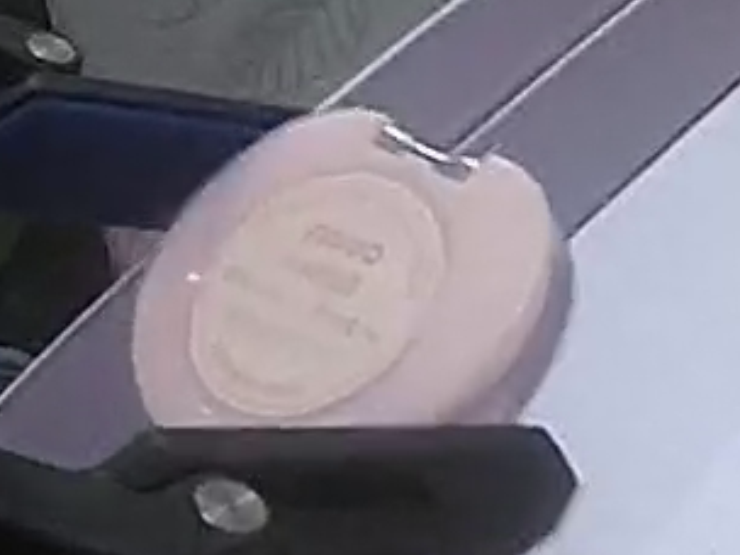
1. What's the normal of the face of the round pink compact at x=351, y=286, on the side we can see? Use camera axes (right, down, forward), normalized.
[-0.29, -0.62, -0.73]
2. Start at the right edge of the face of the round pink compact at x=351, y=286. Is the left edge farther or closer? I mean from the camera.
Farther.
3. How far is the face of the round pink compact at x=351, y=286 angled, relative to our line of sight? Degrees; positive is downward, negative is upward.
-40
